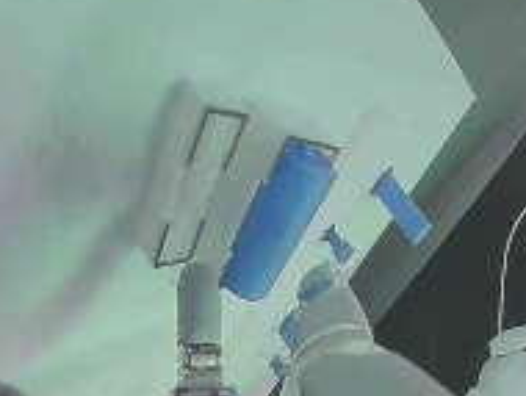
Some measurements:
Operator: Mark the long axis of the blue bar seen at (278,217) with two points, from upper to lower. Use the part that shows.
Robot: (324,140) and (233,294)
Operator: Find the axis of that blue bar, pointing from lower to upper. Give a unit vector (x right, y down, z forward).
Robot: [0.53, -0.77, -0.35]
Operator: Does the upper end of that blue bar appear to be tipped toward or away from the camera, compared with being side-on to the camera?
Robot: Toward the camera.
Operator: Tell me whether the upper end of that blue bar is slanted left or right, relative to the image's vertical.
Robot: Right.
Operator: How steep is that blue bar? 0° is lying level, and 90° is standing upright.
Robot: 2 deg.
